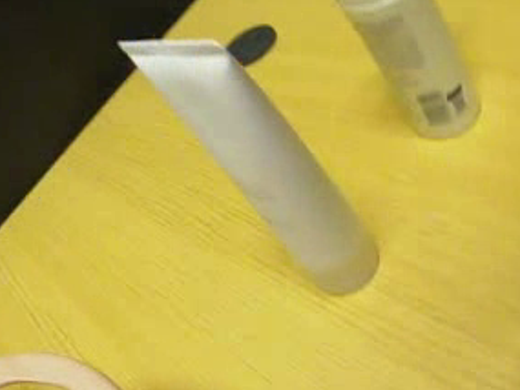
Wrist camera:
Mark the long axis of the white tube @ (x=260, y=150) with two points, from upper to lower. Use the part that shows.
(x=150, y=22) and (x=358, y=286)

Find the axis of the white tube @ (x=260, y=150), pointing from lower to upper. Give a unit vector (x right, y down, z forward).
[-0.46, -0.62, -0.63]

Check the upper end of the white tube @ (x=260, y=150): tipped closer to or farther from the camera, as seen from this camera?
closer

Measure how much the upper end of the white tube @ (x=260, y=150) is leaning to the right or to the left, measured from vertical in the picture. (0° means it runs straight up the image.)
left by 38°

